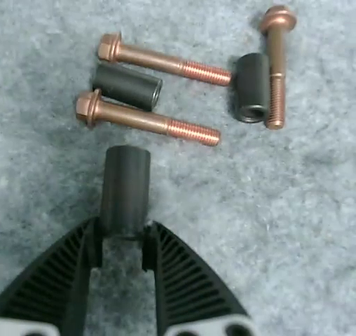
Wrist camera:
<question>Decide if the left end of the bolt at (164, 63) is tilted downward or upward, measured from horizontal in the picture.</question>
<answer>Up</answer>
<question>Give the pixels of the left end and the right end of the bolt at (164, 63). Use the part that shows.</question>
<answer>(98, 45) and (230, 80)</answer>
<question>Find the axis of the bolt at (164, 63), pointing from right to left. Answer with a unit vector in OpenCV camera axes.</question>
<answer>x=-0.96, y=-0.24, z=-0.14</answer>
